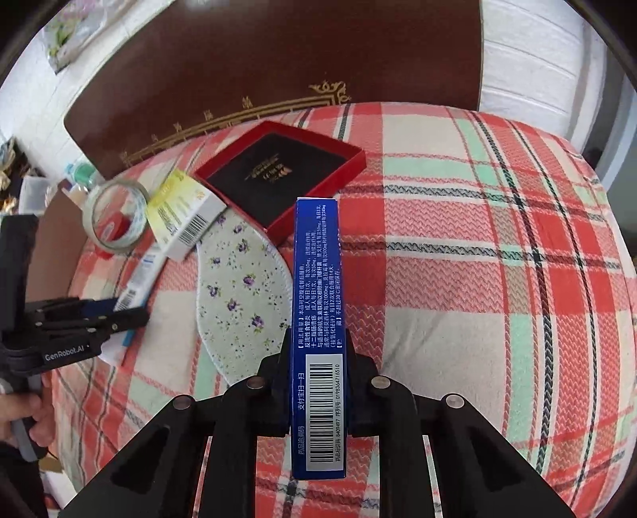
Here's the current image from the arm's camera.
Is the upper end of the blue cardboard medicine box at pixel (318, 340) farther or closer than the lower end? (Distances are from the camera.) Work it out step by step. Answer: Ends: upper (317, 197); lower (319, 480)
Axis, lower to upper (right, down, forward): x=-0.01, y=-0.91, z=0.42
Result: Farther
